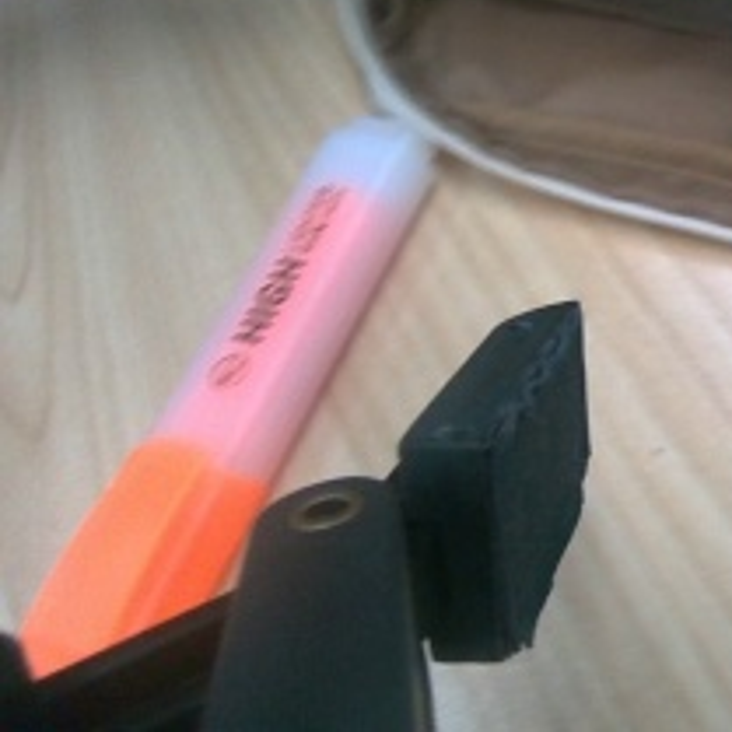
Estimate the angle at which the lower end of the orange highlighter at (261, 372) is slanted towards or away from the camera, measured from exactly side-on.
towards by 9 degrees
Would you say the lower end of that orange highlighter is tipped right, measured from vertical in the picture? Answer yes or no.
no
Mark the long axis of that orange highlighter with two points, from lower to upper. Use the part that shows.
(79, 682) and (403, 127)
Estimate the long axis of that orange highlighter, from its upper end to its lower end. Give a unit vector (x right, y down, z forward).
[-0.41, 0.89, -0.18]
